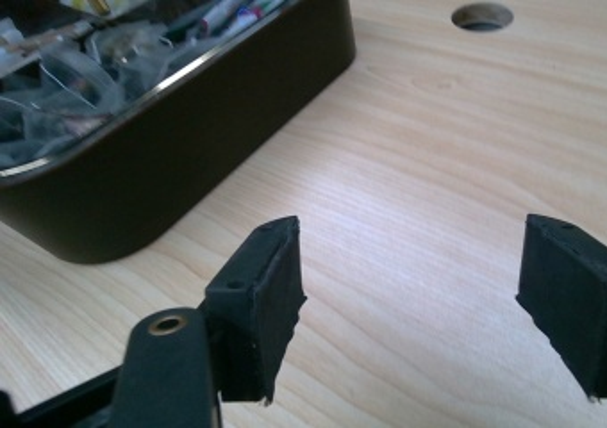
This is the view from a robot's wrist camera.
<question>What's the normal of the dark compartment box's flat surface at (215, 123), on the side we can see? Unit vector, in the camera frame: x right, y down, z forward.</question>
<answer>x=0.74, y=0.40, z=-0.54</answer>
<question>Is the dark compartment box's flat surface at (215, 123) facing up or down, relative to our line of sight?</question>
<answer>down</answer>
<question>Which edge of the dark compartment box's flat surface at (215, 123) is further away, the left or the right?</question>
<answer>the right edge</answer>
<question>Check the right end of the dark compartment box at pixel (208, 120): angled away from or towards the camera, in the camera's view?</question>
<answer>away from the camera</answer>
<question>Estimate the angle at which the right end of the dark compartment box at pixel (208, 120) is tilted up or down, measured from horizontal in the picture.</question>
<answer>38° up</answer>
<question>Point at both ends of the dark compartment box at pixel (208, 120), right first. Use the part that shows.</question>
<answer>(351, 9) and (42, 249)</answer>
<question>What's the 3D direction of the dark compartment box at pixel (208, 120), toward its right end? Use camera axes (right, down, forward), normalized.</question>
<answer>x=0.63, y=-0.70, z=0.34</answer>
